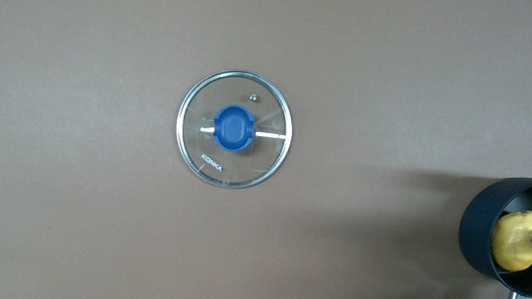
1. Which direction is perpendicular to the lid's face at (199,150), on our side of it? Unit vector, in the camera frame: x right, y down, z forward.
[0.08, -0.04, -1.00]
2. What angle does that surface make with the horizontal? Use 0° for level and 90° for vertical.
0°
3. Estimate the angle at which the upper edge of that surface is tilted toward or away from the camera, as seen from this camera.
Away by 2°
